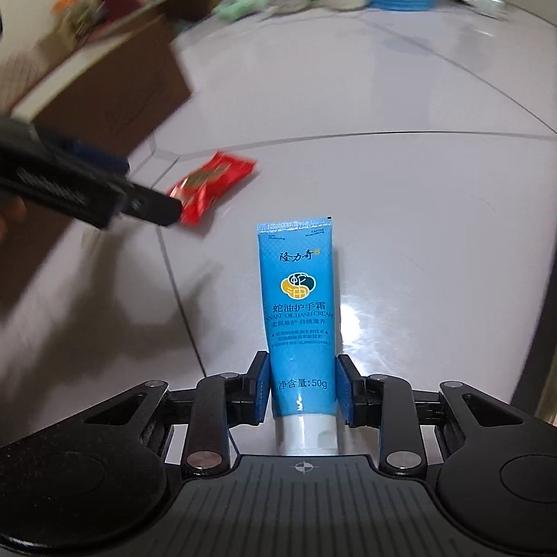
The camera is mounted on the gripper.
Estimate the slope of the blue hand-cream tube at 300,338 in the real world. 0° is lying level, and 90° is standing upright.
20°

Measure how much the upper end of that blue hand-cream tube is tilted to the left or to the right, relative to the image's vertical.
4° left

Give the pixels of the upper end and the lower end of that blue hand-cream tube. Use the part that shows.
293,220 and 307,456

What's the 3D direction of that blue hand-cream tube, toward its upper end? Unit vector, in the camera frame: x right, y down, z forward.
x=-0.05, y=-0.99, z=0.15

